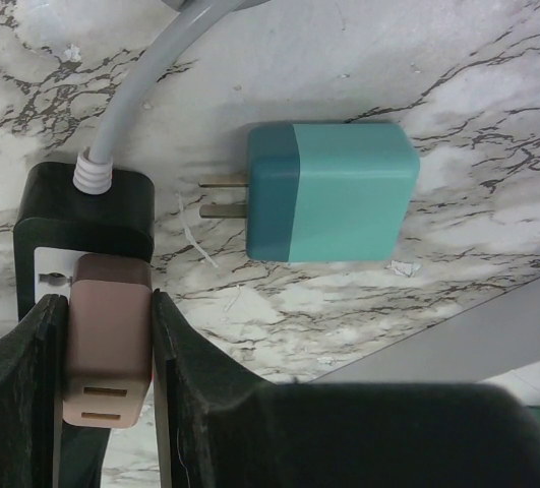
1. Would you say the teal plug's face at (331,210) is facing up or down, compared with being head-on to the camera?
down
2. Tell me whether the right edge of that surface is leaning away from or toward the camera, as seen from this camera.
away
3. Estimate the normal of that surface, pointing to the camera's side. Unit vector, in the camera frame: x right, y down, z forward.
x=0.09, y=0.67, z=-0.74
